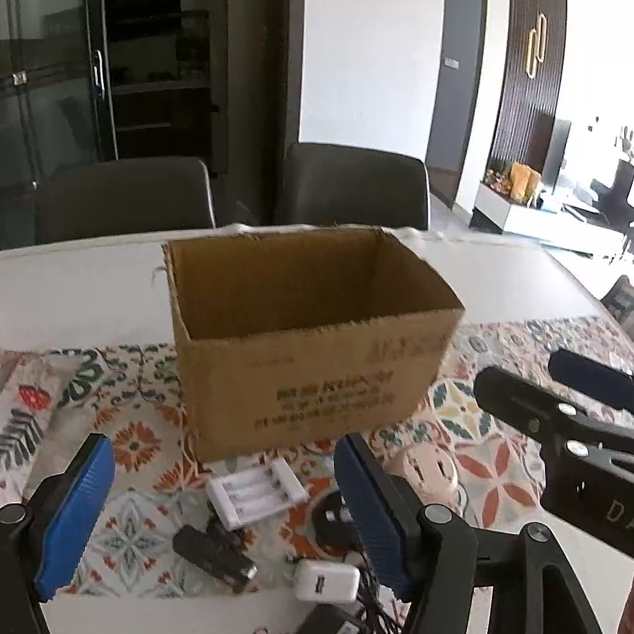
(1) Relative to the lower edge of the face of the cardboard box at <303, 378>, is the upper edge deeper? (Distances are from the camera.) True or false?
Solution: false
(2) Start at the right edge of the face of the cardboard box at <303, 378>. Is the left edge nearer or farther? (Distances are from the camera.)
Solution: nearer
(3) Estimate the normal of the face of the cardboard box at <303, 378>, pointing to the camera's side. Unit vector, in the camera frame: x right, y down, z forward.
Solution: [0.35, 0.63, -0.69]
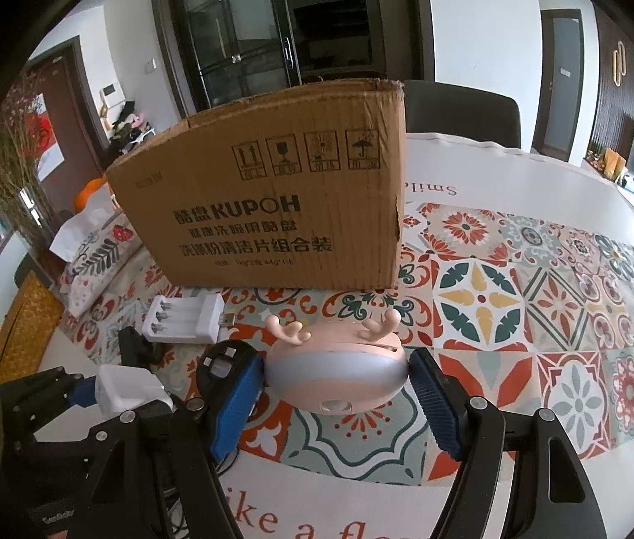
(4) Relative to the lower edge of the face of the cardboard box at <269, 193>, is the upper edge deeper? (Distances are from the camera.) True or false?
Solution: false
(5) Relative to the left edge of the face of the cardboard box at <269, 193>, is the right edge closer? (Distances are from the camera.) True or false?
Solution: true
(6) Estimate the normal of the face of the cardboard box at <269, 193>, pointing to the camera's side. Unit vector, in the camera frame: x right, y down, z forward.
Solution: [-0.15, 0.74, -0.66]
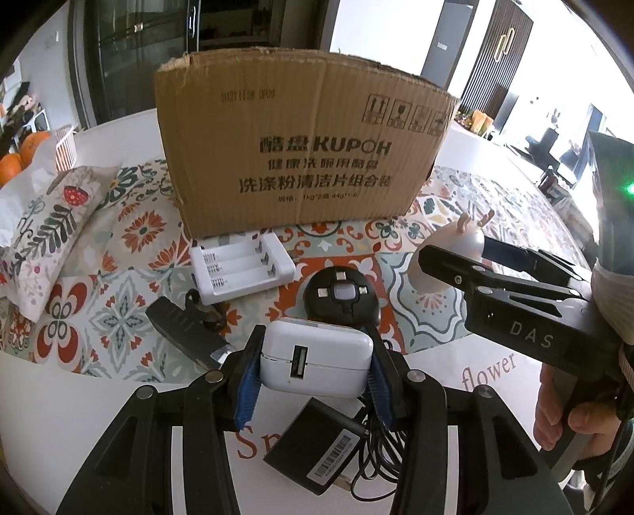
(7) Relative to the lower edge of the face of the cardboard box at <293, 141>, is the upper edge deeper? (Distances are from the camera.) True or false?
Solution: false
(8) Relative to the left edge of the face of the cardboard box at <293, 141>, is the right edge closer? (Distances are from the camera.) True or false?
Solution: false
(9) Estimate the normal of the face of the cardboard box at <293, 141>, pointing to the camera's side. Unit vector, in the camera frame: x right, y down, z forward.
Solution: [0.28, 0.80, -0.53]
